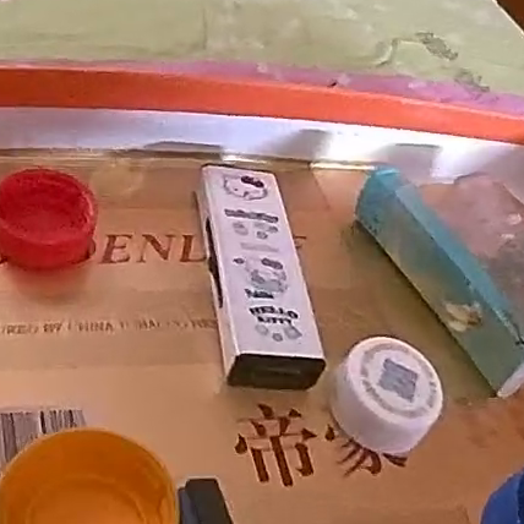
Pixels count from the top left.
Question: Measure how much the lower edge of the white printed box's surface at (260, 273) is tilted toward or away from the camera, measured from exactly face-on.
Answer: 46° toward the camera.

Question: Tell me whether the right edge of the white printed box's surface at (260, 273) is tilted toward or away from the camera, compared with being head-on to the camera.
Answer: Away from the camera.

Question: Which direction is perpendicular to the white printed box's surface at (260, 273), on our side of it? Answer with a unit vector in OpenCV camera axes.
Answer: [0.28, -0.71, -0.65]

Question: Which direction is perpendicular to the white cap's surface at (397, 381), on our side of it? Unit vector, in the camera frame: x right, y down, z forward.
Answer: [0.31, -0.64, -0.70]

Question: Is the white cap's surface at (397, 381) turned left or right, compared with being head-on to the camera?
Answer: Right.

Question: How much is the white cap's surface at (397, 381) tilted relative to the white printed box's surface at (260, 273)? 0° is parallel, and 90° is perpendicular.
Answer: 5°.

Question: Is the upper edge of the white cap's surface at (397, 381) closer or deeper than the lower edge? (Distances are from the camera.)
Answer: Deeper.

